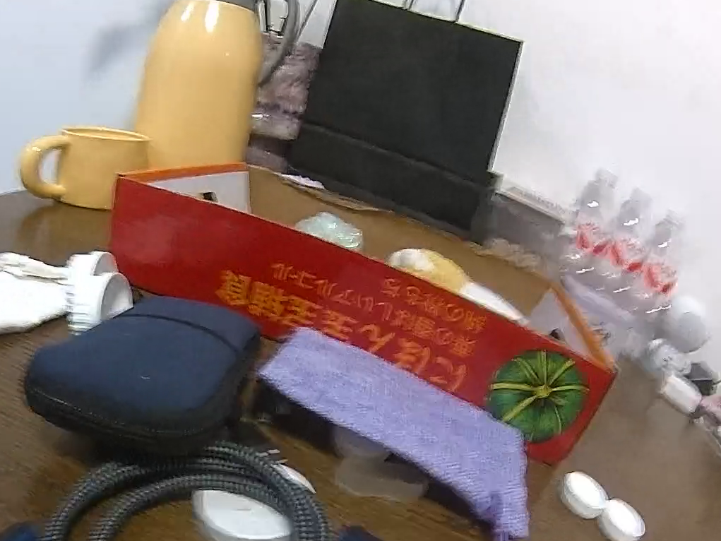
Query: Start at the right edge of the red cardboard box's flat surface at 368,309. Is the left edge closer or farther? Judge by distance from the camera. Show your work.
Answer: Normal (right, down, forward): (-0.18, 0.24, -0.95)
Result: farther
